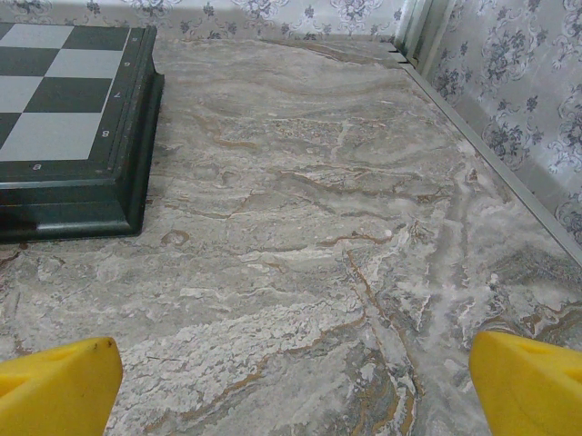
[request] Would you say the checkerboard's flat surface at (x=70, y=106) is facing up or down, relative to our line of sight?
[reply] Up.
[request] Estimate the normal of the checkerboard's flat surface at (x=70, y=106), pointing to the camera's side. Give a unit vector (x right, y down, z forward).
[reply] [0.09, -0.66, -0.75]
